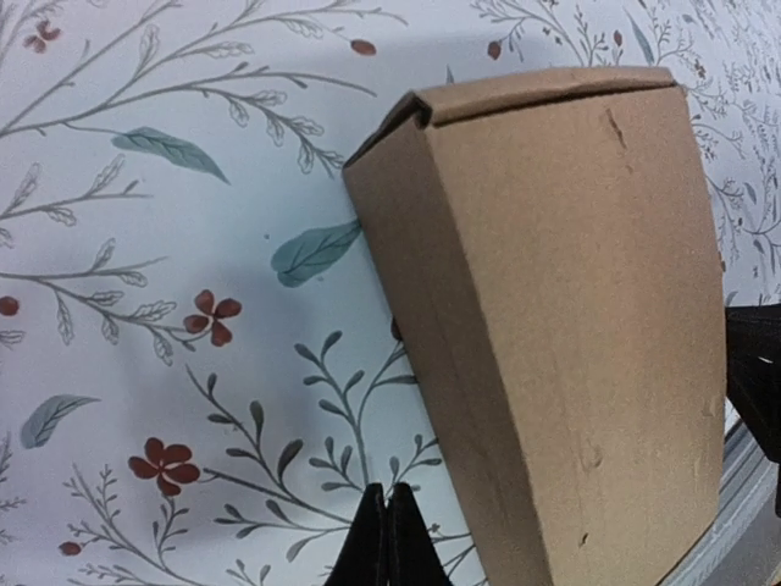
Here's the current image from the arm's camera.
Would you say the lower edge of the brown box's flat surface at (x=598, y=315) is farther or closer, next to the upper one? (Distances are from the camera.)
Farther.
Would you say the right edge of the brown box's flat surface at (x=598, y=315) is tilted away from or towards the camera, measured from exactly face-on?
Away.
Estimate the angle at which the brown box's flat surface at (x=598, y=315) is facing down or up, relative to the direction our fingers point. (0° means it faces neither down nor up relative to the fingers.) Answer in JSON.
{"direction": "up", "degrees": 21}
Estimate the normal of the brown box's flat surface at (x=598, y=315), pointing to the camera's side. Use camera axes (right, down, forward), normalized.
(0.33, 0.07, -0.94)
